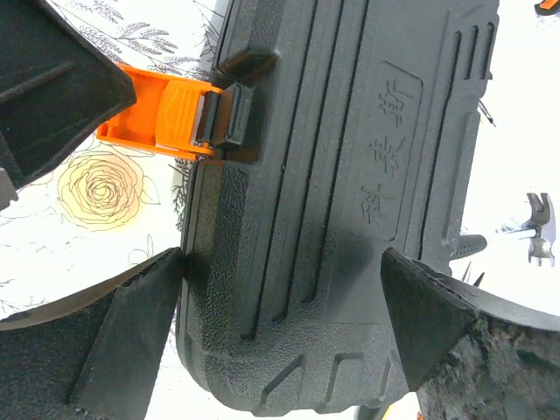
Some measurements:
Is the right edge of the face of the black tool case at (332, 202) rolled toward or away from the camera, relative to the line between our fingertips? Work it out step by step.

Normal (right, down, forward): (0.45, 0.06, -0.89)
Line between the fingertips: (1.00, 0.00, -0.02)
Result: Away from the camera.

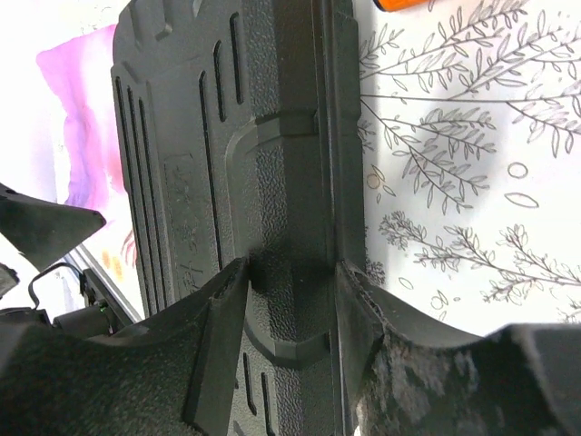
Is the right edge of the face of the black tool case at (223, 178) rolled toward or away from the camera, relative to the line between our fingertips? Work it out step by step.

Normal (right, down, forward): (-0.69, 0.16, -0.71)
Line between the fingertips: (1.00, 0.00, -0.02)
Result: Toward the camera.

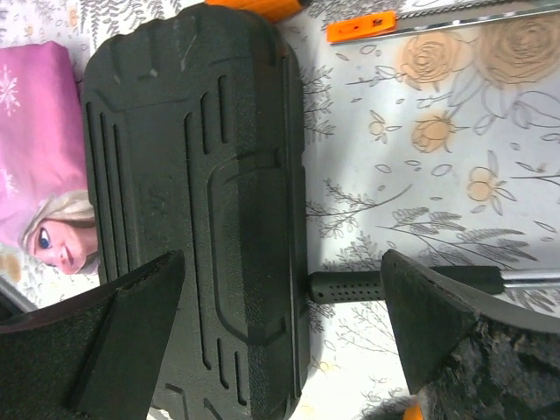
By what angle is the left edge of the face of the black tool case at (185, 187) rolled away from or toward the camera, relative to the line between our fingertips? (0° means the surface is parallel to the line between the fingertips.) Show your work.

Normal (right, down, forward): (-0.48, 0.14, -0.87)
Line between the fingertips: (1.00, 0.00, -0.02)
Result: 28° away from the camera.

